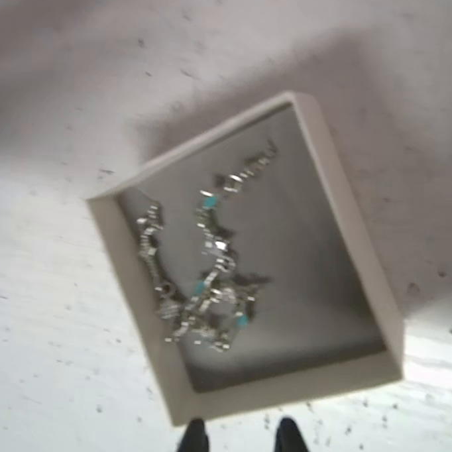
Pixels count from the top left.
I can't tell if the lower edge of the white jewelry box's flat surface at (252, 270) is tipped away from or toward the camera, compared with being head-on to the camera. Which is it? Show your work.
Normal (right, down, forward): (-0.36, 0.23, -0.90)
Result: Away from the camera
